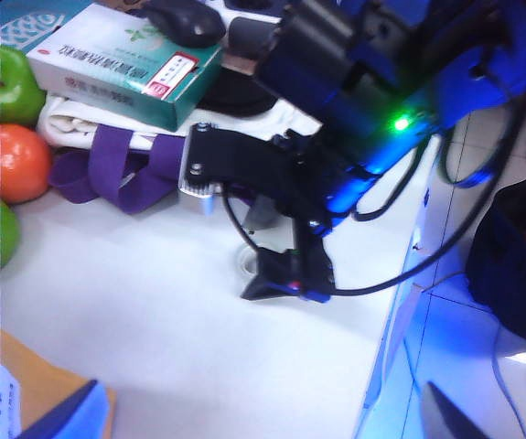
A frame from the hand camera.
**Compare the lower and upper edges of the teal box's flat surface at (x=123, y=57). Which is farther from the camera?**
the upper edge

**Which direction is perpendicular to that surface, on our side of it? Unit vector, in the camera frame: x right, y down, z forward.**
x=0.06, y=-0.56, z=-0.82

